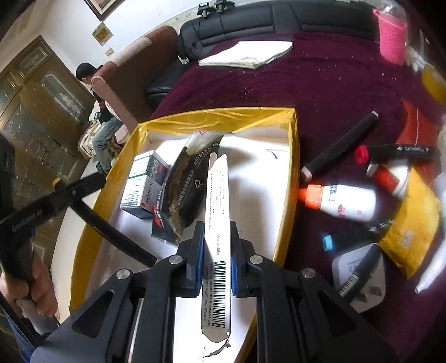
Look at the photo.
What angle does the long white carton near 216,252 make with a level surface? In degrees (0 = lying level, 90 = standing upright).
6 deg.
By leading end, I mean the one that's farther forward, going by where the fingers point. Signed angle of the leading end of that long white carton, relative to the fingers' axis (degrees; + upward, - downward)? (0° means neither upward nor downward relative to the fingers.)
40
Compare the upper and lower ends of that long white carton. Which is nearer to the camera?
Lower.
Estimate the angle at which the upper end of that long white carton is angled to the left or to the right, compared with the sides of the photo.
1 deg right.
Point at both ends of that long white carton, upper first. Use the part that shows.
218,154 and 213,348
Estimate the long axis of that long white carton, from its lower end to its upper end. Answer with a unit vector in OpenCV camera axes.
(0.00, -0.81, 0.59)
